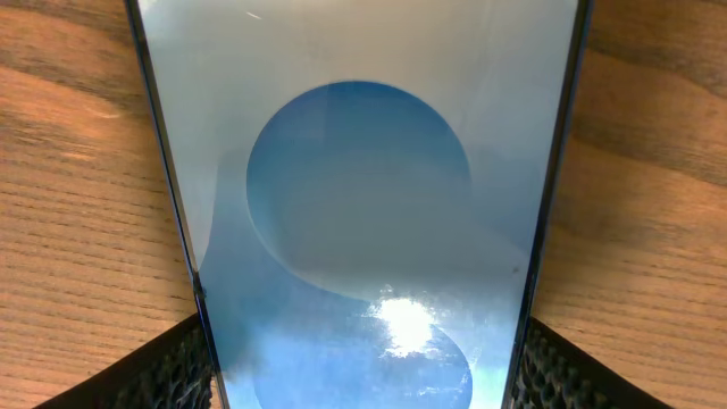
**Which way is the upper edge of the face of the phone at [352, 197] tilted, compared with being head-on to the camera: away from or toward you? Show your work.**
Normal (right, down, forward): [-0.01, 0.35, -0.94]
Result: toward

